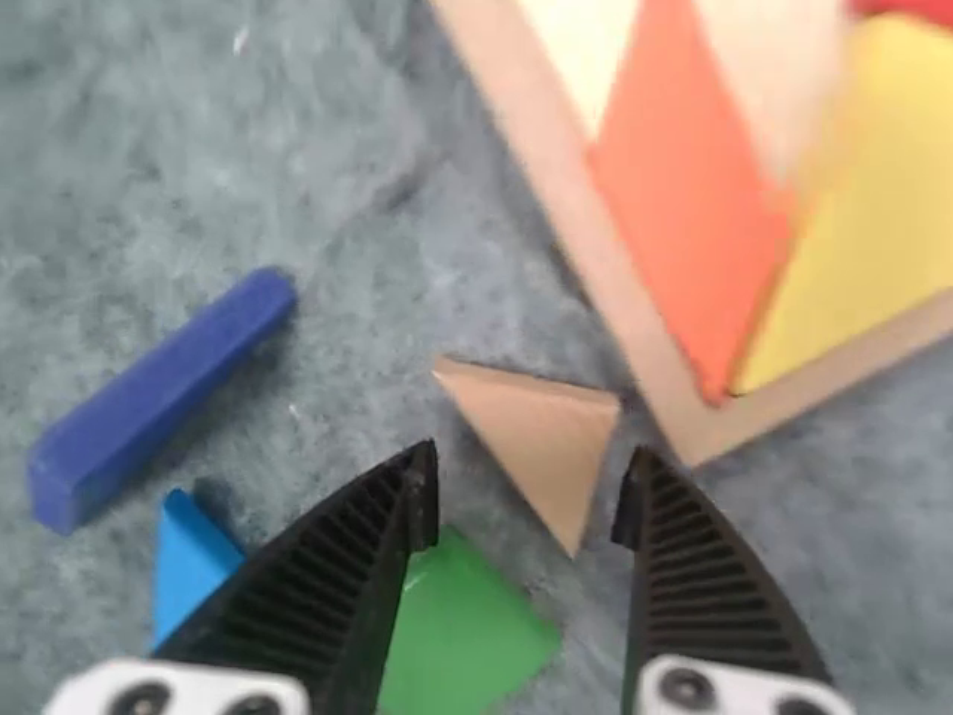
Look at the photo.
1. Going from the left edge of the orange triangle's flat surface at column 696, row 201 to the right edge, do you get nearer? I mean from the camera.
no
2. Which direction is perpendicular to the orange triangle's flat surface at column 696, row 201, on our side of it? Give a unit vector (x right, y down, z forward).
[0.13, 0.25, -0.96]
